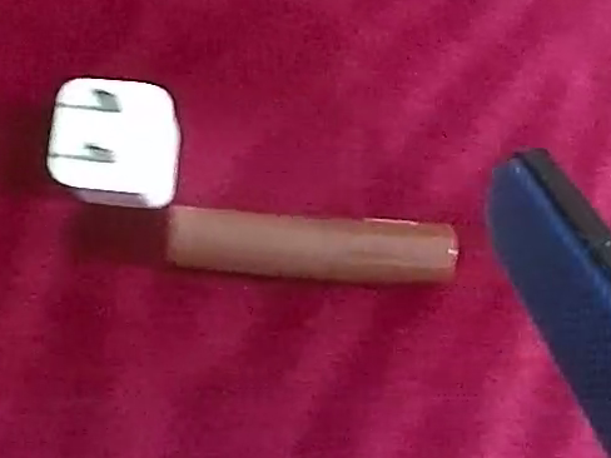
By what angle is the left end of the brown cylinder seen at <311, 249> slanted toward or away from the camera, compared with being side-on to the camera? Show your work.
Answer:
Ends: left <166, 234>; right <457, 256>
Axis, right to left (right, down, forward): [-0.99, -0.09, -0.09]
Result: 6 degrees toward the camera
